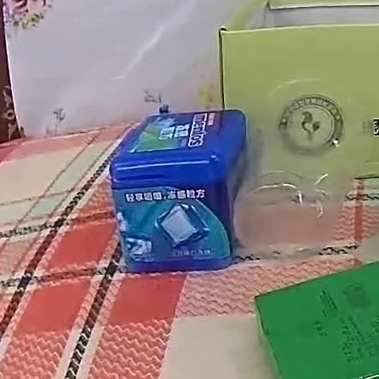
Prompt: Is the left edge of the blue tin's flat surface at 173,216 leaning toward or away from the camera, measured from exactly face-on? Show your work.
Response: Normal (right, down, forward): x=-0.25, y=0.45, z=-0.86
Result: away

